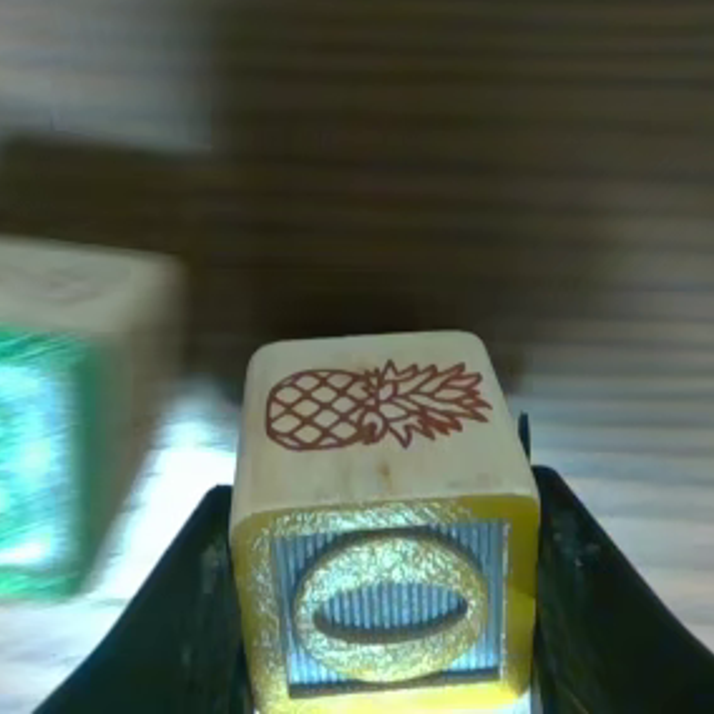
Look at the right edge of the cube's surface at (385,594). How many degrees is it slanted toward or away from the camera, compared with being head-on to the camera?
5 degrees away
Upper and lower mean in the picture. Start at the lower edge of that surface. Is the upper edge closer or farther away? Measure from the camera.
closer
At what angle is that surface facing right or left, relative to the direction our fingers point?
3 degrees right
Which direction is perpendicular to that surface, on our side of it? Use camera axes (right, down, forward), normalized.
x=0.04, y=0.37, z=-0.93
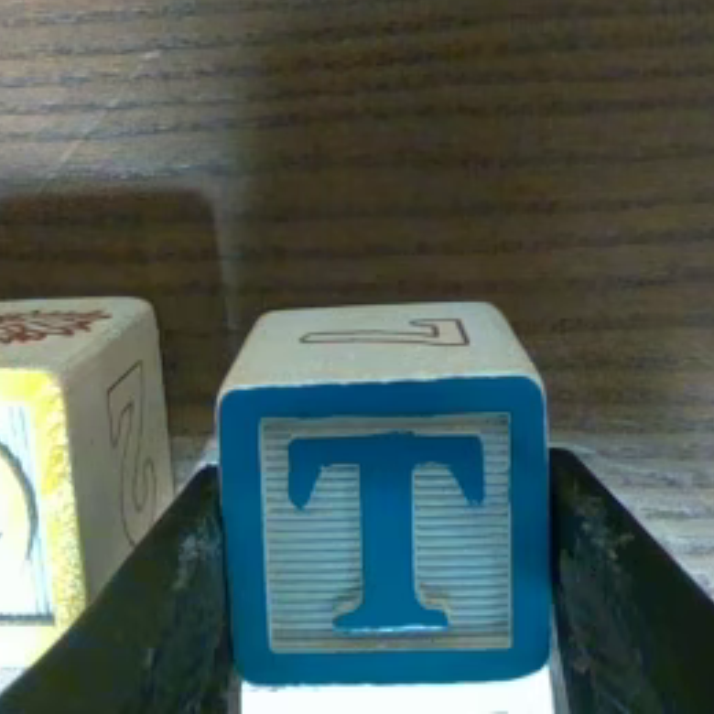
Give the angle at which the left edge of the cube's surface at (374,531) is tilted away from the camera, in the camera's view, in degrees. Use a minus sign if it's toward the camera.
0
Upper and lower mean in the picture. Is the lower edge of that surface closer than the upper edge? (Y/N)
N
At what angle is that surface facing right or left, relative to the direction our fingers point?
0 degrees
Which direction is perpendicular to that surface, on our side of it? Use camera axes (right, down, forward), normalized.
x=-0.02, y=0.23, z=-0.97
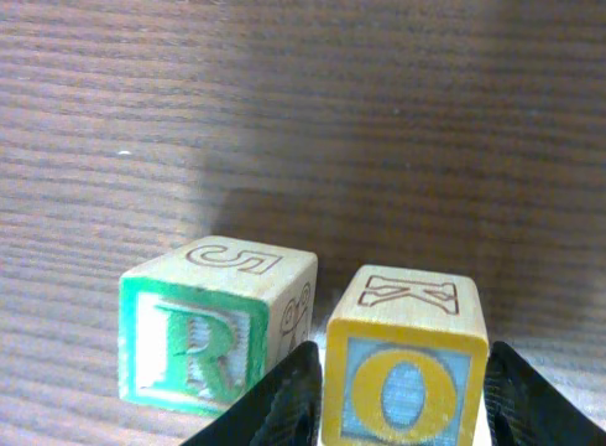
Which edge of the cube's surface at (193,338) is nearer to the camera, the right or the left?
right
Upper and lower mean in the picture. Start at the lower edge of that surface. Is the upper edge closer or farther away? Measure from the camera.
closer
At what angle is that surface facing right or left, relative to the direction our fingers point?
4 degrees left
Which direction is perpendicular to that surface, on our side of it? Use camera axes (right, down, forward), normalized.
x=-0.29, y=0.21, z=-0.93
